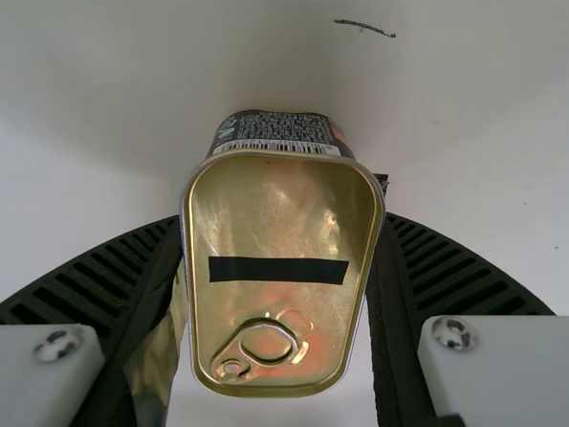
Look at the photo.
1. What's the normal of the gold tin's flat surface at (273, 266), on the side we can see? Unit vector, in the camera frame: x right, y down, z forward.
x=0.07, y=0.42, z=-0.91
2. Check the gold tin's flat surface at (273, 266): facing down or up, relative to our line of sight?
Down.
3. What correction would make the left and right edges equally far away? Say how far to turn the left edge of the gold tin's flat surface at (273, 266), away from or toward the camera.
Turn it 3 degrees away from the camera.
